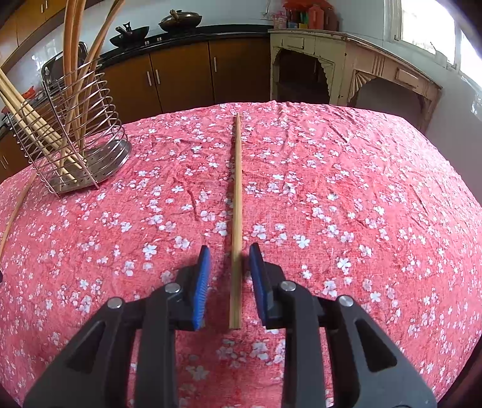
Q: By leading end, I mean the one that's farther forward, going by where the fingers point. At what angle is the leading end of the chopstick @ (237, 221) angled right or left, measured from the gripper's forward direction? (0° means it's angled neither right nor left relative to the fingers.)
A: Right by 2°.
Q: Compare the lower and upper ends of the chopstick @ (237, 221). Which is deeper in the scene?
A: Upper.
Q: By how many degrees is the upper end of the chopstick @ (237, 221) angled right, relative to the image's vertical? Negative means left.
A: 1
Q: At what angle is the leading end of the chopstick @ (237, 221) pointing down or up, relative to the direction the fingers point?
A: Up by 36°.
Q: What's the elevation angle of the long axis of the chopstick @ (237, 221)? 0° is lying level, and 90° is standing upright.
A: 0°.
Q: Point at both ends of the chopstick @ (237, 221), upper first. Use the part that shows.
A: (238, 113) and (234, 328)
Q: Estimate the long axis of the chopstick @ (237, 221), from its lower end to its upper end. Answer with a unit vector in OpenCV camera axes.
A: (0.00, -0.77, 0.64)
